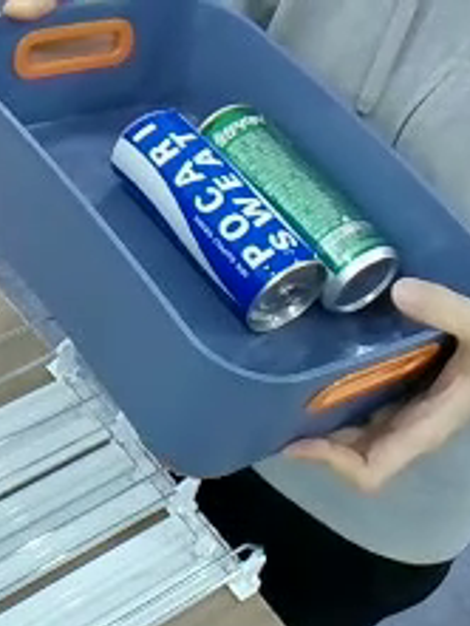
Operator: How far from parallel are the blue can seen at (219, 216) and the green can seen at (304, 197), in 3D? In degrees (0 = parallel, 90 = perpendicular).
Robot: 2 degrees
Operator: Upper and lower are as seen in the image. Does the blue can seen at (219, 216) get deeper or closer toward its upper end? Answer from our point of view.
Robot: deeper
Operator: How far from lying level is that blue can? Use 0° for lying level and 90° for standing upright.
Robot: 1 degree
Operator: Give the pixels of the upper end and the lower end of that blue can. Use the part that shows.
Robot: (129, 124) and (305, 311)
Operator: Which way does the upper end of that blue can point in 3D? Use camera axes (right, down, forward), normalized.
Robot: [-0.58, -0.69, 0.43]
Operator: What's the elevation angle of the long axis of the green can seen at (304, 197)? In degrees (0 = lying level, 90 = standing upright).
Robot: 2 degrees
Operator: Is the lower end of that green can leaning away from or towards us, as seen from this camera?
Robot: towards
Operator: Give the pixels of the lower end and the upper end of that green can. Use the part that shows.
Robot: (384, 291) and (219, 108)
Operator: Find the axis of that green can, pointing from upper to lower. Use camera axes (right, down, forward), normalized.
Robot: [0.55, 0.72, -0.43]
